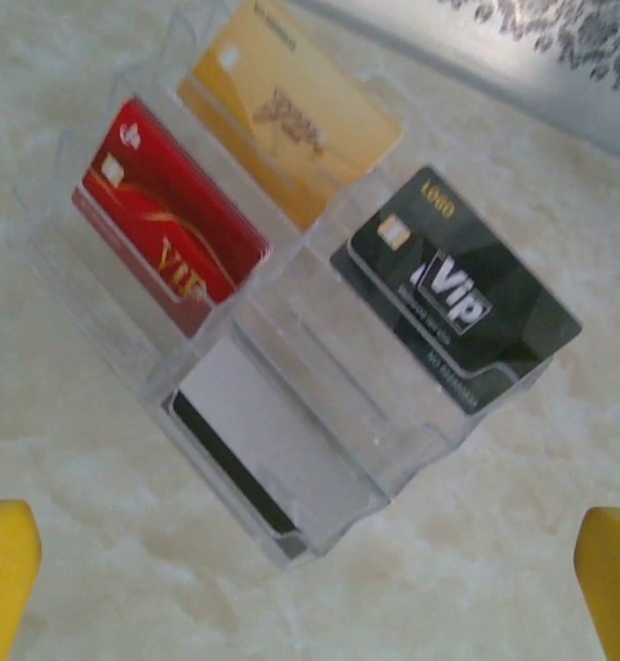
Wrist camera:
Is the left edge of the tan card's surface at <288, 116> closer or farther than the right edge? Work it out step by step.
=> Normal (right, down, forward): [-0.29, 0.14, -0.95]
Result: farther
